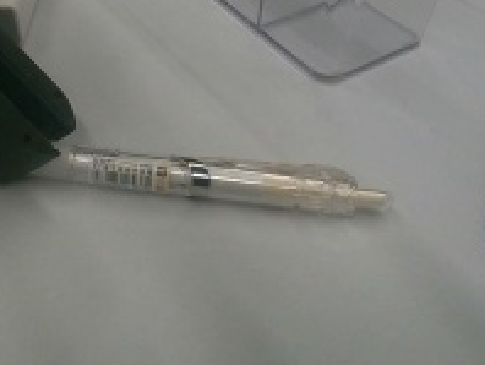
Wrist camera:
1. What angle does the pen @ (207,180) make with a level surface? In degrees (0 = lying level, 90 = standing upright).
2°.
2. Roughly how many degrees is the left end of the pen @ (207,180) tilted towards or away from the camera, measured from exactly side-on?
Towards the camera by 3°.
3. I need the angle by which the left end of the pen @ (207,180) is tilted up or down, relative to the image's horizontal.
Up by 6°.
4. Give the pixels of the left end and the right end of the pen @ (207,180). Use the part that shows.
(34,161) and (388,199)
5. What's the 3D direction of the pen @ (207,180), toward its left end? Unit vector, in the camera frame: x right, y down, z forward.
[-0.99, -0.10, -0.11]
